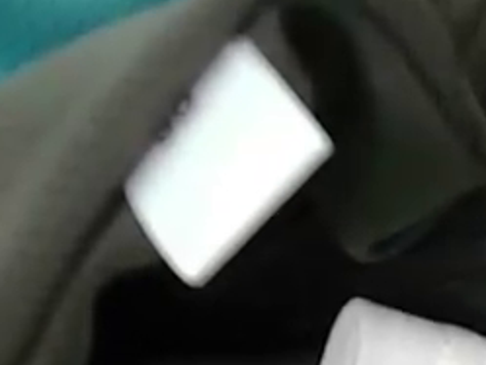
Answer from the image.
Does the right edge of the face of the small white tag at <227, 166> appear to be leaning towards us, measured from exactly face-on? Yes
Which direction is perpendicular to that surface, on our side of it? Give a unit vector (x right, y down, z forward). (-0.42, -0.40, -0.82)
